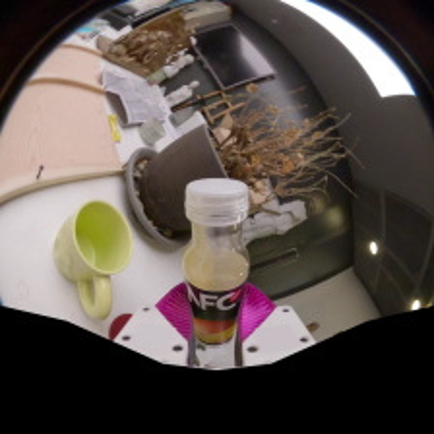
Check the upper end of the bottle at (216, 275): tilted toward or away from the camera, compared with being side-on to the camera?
Toward
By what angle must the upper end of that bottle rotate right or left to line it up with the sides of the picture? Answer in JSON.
{"turn": "none", "degrees": 0}
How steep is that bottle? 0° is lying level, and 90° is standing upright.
25 degrees
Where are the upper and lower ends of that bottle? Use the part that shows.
(217, 179) and (217, 367)
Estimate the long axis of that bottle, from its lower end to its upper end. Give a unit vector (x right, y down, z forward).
(0.00, -0.95, -0.32)
